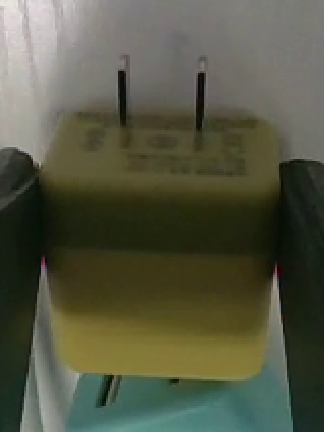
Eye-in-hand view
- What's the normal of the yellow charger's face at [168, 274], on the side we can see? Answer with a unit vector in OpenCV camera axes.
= [-0.07, 0.59, -0.80]
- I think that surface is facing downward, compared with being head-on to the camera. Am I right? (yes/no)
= yes
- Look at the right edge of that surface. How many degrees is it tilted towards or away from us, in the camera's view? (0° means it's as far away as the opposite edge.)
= towards us by 5 degrees
